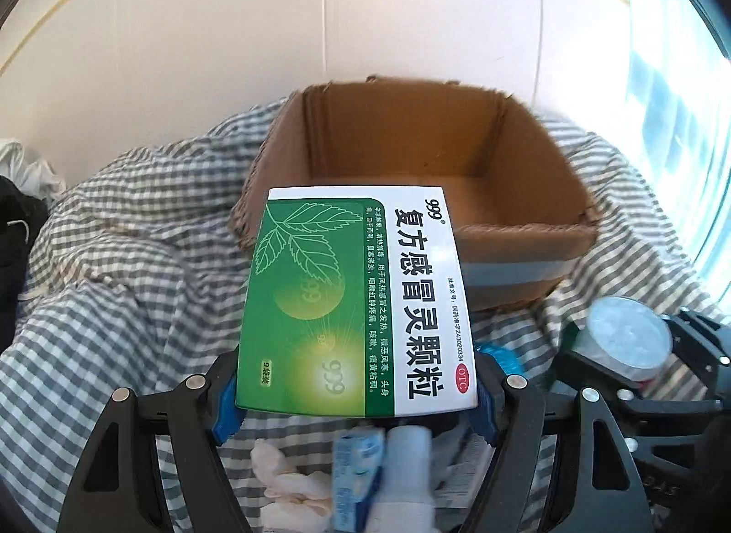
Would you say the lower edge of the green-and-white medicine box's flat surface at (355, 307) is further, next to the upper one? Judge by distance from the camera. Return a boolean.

False

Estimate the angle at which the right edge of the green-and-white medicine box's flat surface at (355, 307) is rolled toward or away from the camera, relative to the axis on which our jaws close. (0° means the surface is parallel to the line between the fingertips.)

2° toward.

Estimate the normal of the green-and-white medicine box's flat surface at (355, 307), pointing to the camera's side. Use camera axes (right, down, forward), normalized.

x=0.02, y=-0.45, z=-0.89

